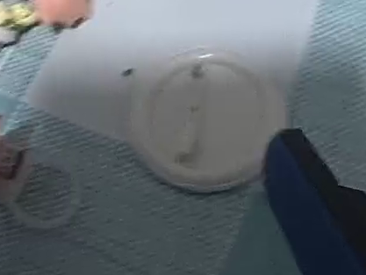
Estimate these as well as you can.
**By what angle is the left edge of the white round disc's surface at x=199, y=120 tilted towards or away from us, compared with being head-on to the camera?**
0°

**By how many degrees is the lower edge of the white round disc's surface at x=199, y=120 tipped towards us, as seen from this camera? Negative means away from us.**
25

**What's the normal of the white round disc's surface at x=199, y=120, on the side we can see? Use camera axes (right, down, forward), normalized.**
x=-0.02, y=-0.39, z=-0.92

